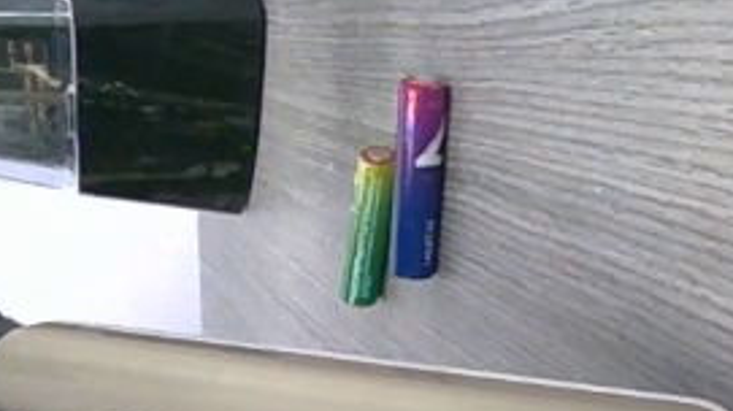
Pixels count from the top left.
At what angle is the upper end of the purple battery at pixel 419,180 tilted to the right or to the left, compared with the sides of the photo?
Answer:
3 degrees to the right
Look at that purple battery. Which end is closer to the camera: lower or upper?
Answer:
the upper end
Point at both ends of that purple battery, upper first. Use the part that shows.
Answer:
424,79 and 415,278
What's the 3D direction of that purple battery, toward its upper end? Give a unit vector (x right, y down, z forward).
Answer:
(0.03, -0.97, -0.24)
